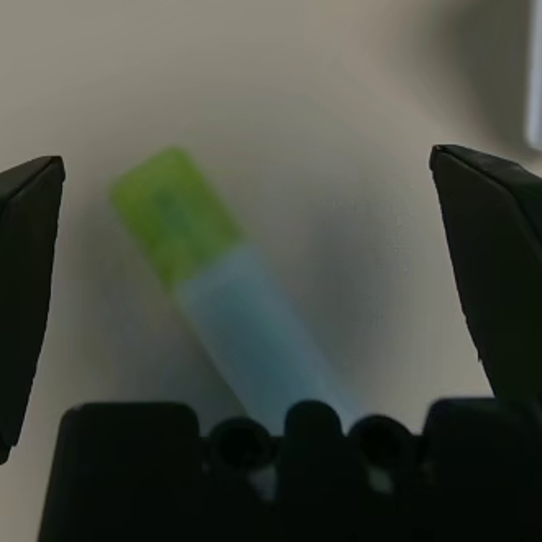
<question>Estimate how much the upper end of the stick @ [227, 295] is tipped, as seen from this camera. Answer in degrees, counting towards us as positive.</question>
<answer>-7</answer>
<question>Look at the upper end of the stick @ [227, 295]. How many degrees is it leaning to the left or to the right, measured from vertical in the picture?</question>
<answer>35° left</answer>
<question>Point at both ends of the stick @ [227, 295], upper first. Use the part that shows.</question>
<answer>[136, 165] and [327, 438]</answer>
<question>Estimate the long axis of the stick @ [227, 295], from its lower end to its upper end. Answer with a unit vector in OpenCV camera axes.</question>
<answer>(-0.59, -0.80, 0.11)</answer>
